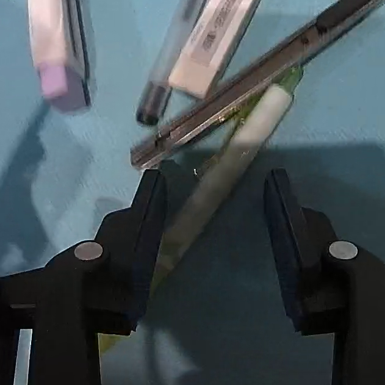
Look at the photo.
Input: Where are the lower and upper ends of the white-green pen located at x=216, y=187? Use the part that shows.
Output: x=143, y=285 and x=285, y=86
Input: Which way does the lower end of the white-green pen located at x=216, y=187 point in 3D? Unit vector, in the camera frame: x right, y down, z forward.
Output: [-0.58, 0.81, 0.07]
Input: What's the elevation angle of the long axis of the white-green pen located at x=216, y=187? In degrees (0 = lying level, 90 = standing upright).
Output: 3 deg
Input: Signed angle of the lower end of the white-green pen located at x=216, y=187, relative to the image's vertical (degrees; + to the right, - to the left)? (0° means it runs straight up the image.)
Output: -36
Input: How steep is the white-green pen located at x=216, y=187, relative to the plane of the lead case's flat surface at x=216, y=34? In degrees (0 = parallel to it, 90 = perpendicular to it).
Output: 3 deg
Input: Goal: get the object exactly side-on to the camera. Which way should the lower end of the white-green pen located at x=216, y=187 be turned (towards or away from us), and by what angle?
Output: Turn it towards us by 2 deg
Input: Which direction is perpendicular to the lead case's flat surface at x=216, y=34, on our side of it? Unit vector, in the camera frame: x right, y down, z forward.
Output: [-0.13, -0.07, -0.99]
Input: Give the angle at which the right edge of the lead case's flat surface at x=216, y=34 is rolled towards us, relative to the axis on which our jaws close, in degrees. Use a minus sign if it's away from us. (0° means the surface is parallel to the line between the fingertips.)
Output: 4
